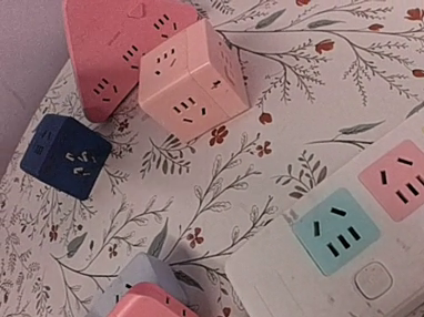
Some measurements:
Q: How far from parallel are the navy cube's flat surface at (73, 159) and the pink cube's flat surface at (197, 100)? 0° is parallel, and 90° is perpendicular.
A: 47 deg.
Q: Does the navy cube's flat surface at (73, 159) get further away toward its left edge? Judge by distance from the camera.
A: No.
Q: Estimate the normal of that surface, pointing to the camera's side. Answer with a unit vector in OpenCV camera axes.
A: x=0.70, y=0.22, z=-0.68
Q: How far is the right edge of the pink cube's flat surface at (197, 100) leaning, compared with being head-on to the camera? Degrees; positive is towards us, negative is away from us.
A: -7
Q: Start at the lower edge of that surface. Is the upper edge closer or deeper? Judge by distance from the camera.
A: Closer.
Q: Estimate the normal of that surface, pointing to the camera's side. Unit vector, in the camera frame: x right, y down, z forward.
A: x=0.14, y=0.78, z=-0.61
